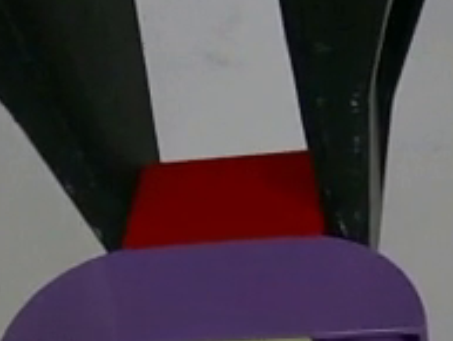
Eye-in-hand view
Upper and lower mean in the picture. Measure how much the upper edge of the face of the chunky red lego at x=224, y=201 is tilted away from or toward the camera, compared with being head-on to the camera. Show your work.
Normal (right, down, forward): x=-0.21, y=-0.75, z=-0.63
Result: 48° away.

